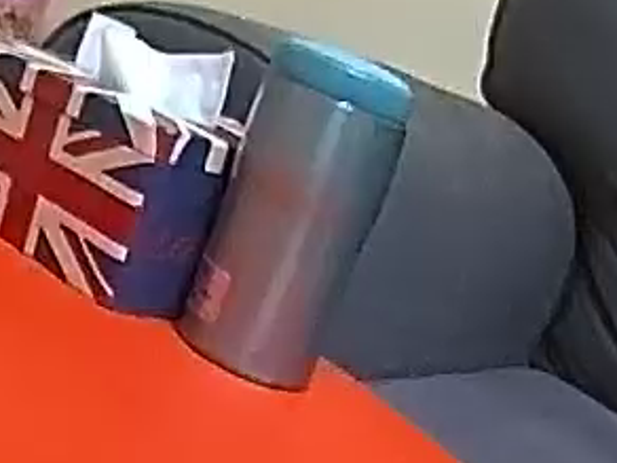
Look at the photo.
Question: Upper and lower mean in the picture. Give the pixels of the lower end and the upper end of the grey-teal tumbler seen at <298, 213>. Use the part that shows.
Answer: <236, 372> and <355, 55>

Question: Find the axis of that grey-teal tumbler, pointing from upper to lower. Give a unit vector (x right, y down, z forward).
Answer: (-0.38, 0.91, 0.15)

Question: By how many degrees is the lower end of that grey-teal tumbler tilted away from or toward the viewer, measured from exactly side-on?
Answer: Away from the viewer by 8 degrees

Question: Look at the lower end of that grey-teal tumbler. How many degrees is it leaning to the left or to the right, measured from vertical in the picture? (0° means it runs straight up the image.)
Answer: To the left by 21 degrees

